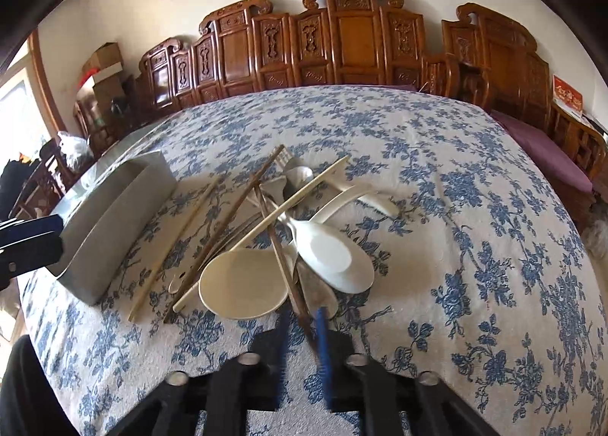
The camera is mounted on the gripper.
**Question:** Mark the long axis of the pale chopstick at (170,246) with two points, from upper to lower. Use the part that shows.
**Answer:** (220,176) and (129,321)

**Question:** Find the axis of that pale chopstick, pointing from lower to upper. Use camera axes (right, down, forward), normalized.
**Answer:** (0.27, -0.70, 0.66)

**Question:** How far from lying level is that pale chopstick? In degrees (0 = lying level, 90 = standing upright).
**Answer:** 1 degree

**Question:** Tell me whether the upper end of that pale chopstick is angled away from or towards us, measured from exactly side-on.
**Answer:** Away

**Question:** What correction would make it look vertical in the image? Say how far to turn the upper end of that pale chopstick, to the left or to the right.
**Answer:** Turn it 32 degrees left

